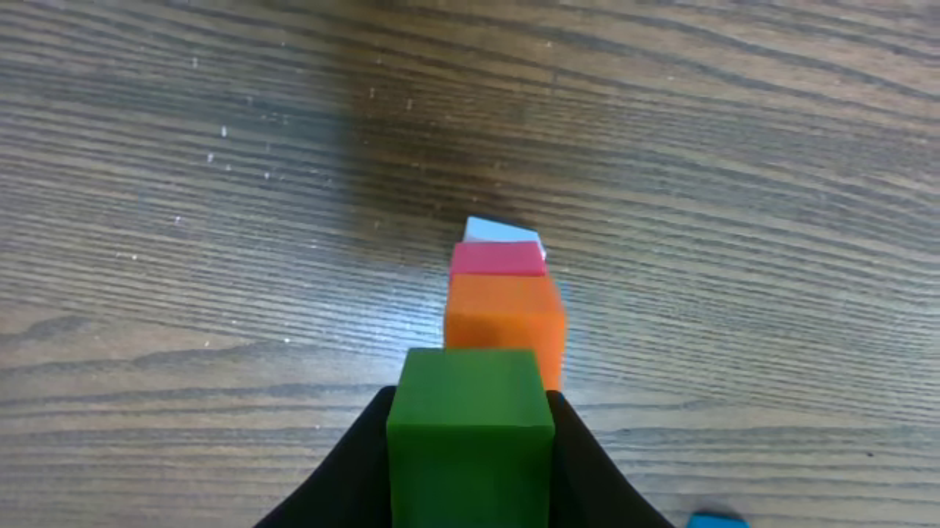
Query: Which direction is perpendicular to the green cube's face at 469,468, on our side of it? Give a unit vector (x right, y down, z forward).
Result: [0.02, 0.23, -0.97]
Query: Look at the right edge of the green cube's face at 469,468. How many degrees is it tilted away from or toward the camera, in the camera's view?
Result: 1° away
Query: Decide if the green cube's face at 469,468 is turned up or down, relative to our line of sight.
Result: Down
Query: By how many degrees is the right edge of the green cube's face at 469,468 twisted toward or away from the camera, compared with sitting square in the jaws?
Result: 2° away
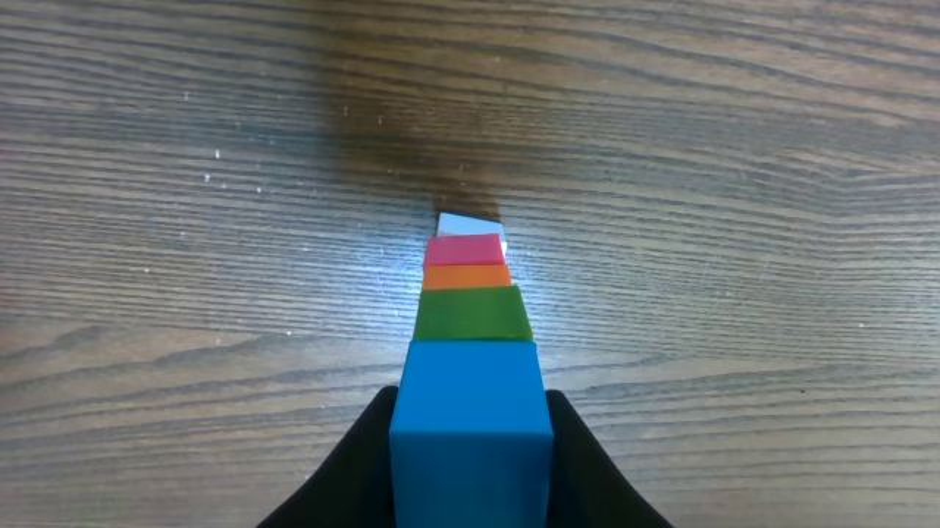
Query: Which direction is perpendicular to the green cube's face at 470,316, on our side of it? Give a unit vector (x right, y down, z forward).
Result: [0.01, -0.91, -0.40]
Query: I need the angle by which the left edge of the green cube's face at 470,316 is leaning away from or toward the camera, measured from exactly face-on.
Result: 1° toward
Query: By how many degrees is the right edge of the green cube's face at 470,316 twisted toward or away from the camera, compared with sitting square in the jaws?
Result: 1° toward
